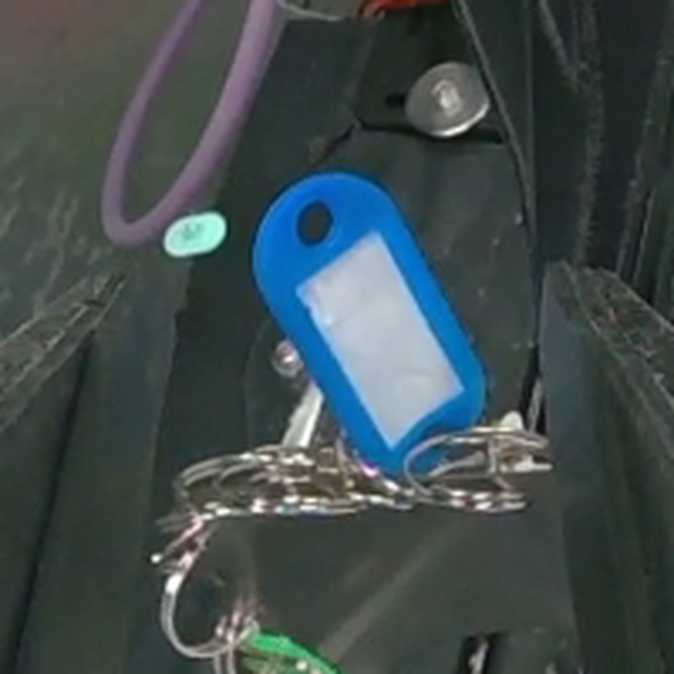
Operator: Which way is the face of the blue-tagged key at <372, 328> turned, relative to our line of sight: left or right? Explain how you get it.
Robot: Normal (right, down, forward): x=0.22, y=0.38, z=-0.90
Result: Right
